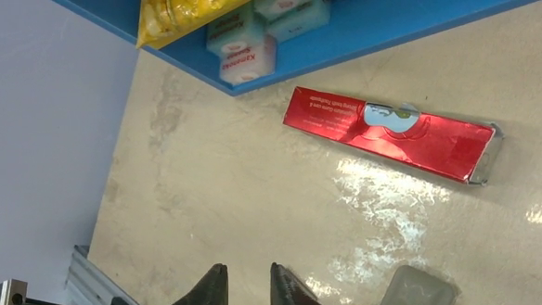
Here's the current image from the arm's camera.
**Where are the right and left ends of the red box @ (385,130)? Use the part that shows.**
(494,164) and (288,101)

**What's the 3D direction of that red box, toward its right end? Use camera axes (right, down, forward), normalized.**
(0.70, 0.30, -0.65)

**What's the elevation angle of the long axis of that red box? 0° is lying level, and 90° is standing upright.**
1°

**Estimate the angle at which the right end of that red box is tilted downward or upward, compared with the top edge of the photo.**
17° down

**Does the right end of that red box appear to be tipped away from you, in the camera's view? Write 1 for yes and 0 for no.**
0

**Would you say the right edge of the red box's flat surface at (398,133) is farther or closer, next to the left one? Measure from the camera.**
Closer

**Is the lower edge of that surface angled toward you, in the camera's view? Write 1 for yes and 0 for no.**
1

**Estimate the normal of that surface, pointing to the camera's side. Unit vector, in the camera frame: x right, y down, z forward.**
(-0.60, -0.24, -0.76)

